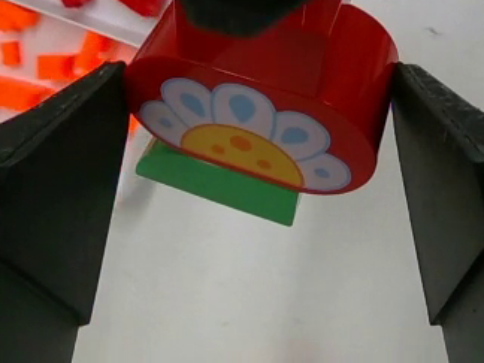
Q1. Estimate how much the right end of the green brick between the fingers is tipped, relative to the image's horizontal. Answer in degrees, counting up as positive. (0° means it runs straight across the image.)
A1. -20

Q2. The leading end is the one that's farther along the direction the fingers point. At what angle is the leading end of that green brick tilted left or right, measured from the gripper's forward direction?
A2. Left by 74°

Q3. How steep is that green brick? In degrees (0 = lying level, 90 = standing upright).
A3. 7°

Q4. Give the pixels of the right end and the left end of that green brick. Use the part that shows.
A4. (296, 212) and (140, 156)

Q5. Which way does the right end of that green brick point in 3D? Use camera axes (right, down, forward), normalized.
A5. (0.94, 0.33, 0.01)

